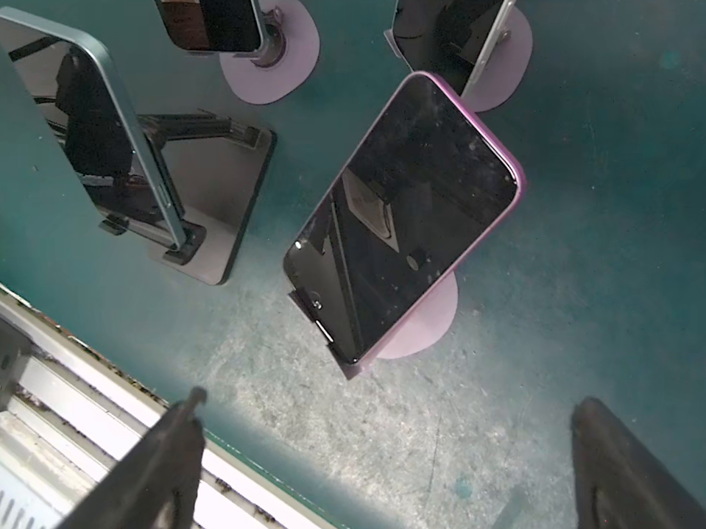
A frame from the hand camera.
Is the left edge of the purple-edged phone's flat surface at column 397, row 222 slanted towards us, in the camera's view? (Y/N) N
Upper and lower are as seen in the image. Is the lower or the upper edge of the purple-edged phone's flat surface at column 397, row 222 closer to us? upper
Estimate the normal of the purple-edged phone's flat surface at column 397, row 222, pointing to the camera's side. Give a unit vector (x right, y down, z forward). x=-0.63, y=0.30, z=-0.72
